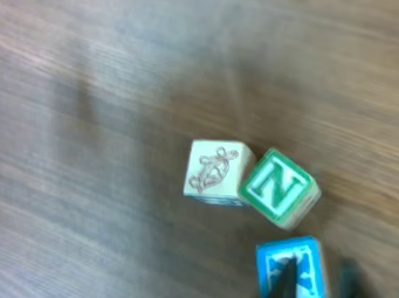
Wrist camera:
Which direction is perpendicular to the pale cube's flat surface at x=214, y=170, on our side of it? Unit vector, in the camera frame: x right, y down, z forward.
[-0.39, -0.29, -0.87]
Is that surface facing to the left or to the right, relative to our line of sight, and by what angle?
22° left
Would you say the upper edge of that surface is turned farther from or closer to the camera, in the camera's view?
farther
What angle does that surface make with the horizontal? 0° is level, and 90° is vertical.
1°
